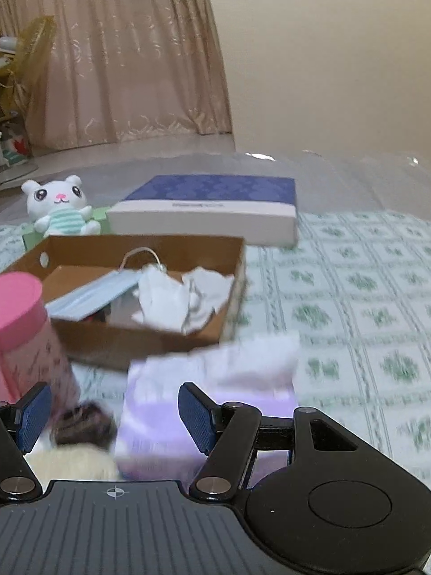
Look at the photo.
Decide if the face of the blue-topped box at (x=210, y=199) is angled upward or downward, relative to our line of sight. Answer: upward
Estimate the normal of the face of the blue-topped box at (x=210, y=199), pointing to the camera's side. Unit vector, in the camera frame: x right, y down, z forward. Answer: x=-0.03, y=-0.84, z=-0.54
